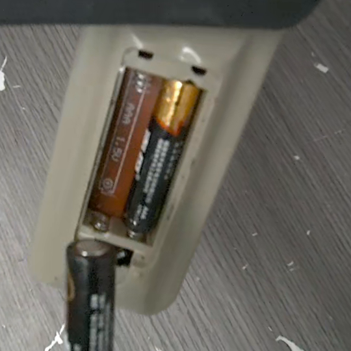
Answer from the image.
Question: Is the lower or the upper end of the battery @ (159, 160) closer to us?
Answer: Upper

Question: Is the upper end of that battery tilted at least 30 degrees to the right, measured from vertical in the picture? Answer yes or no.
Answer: No

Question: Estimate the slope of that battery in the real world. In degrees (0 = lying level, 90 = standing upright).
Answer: 29 degrees

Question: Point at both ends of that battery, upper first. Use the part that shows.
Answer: (183, 80) and (136, 239)

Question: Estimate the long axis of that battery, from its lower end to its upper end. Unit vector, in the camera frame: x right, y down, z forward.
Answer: (0.30, -0.88, -0.38)

